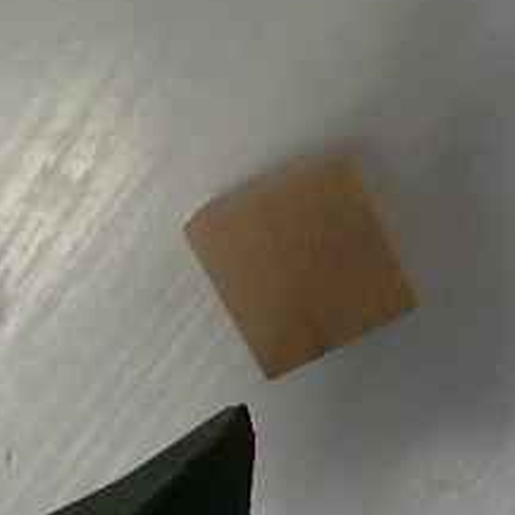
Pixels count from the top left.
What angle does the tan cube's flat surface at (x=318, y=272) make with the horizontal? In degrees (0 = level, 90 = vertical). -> 0 deg.
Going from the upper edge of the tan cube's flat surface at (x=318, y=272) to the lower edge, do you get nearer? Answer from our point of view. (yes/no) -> No.
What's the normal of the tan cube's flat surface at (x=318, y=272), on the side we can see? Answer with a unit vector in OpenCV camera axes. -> (-0.06, 0.17, -0.98)
